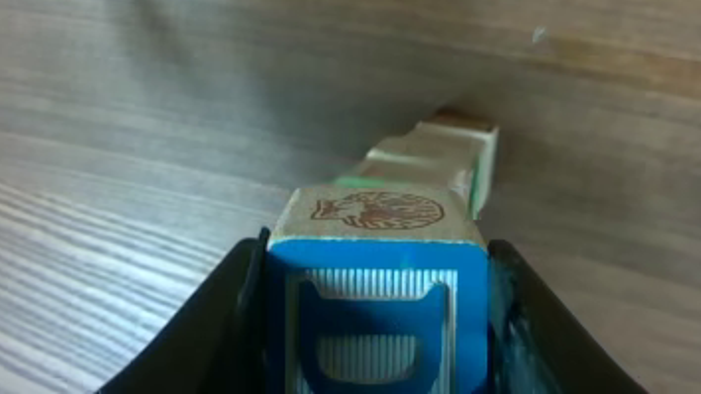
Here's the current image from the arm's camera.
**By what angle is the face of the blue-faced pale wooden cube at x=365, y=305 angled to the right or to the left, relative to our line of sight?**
To the left by 5 deg.

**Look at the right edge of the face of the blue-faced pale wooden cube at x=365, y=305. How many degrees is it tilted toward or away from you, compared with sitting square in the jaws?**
Toward me by 3 deg.

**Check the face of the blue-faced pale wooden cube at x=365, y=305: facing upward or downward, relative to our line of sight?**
Downward.

